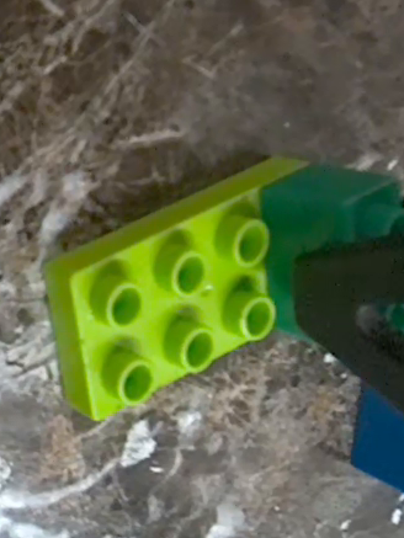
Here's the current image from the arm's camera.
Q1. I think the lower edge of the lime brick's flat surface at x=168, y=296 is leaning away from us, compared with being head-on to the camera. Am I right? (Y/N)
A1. Y

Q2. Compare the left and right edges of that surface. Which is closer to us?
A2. Left

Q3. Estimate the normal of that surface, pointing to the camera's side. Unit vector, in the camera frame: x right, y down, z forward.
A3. [0.64, 0.22, -0.74]

